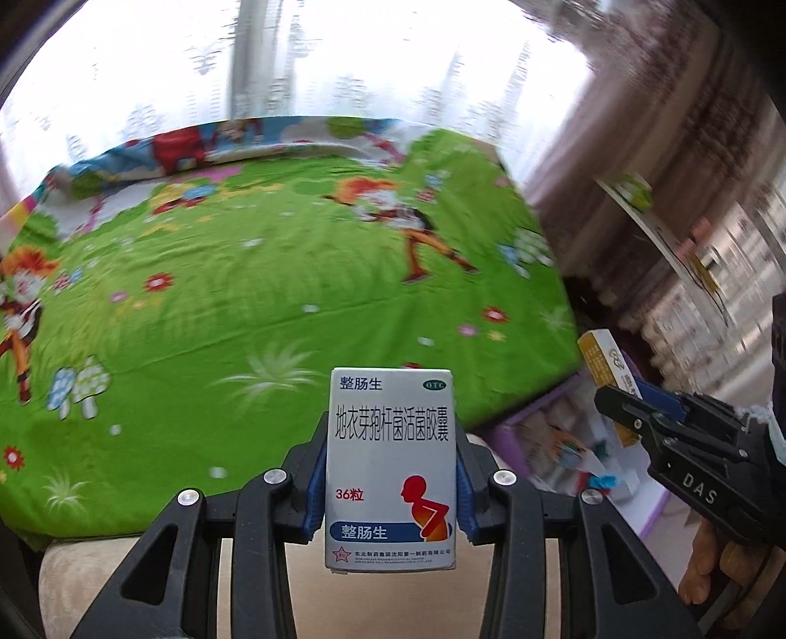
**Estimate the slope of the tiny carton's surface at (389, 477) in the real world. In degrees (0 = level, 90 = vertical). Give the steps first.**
Normal (right, down, forward): (0.12, -0.49, -0.86)
Up: (0.23, -0.59, -0.77)
Result: 10°.

